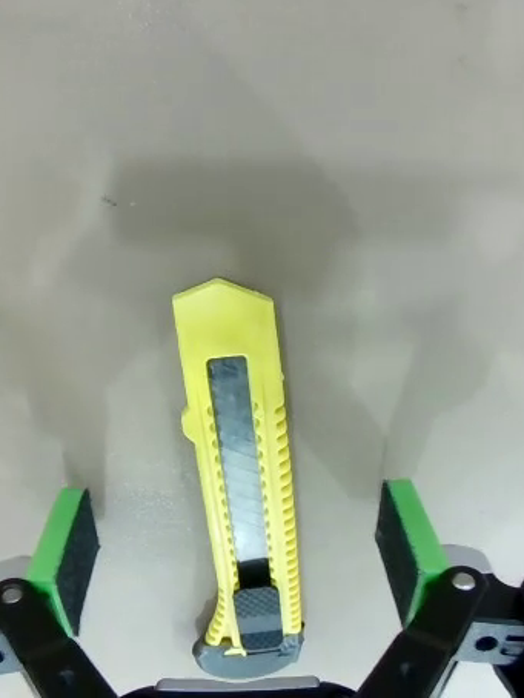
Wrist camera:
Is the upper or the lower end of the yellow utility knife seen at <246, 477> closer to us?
The upper end
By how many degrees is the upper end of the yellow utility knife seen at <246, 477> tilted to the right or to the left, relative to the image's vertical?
7° to the left
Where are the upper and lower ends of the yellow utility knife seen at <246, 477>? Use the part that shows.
<222, 279> and <270, 675>
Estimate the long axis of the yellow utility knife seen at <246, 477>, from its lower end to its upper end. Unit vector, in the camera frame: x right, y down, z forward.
(-0.09, -0.92, -0.39)
